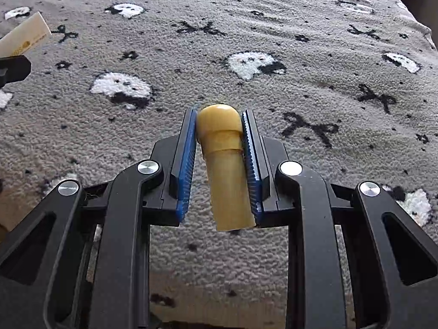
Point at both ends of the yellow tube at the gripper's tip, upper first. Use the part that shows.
213,105 and 237,230

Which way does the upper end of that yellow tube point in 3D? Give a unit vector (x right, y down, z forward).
(-0.17, -0.98, 0.13)

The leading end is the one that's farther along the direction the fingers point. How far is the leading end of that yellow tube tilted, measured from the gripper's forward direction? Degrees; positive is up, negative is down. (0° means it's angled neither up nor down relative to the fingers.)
44

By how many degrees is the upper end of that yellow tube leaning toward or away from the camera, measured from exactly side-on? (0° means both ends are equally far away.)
7 degrees away

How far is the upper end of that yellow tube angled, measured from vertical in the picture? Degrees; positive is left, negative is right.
11

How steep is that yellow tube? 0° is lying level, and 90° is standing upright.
20 degrees

